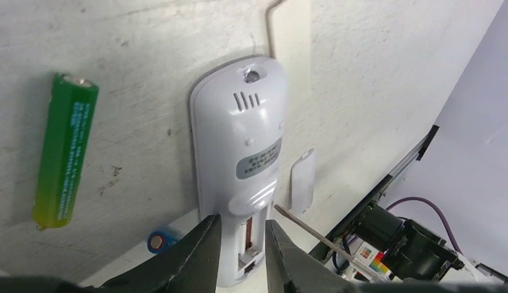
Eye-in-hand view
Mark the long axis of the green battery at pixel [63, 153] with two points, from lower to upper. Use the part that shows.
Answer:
[49, 229] and [77, 77]
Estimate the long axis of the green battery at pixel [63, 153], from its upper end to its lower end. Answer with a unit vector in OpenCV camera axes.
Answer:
(-0.39, 0.89, 0.24)
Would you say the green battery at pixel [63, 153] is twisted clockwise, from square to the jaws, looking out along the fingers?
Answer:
yes
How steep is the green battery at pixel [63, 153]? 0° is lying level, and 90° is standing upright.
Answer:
1°
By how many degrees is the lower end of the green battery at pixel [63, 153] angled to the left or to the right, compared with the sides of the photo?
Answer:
left by 11°
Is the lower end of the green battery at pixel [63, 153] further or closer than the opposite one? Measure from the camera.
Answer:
further
